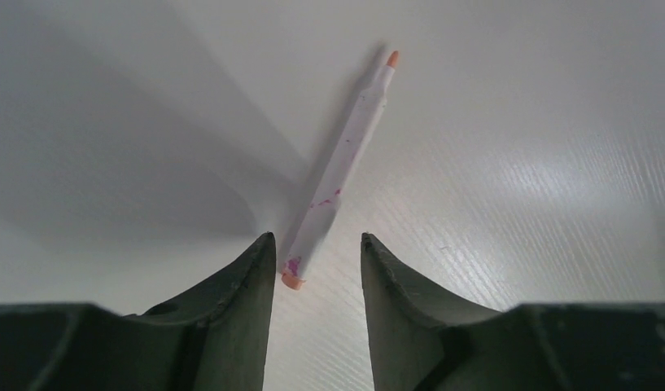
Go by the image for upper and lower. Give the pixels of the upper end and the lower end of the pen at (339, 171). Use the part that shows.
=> (395, 50) and (286, 285)
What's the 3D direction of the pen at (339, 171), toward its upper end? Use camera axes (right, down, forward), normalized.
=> (0.42, -0.90, -0.11)
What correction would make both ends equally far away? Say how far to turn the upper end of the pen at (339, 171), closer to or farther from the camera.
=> Turn it 3 deg farther from the camera
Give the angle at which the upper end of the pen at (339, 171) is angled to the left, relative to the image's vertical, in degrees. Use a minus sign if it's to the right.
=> -25
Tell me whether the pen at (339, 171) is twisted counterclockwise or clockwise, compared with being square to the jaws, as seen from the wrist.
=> CW
